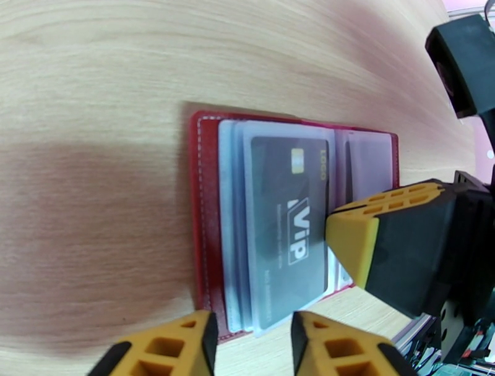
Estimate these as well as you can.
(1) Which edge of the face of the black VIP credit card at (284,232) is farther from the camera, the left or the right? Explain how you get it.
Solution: Normal (right, down, forward): [0.56, 0.05, -0.83]
Result: Right
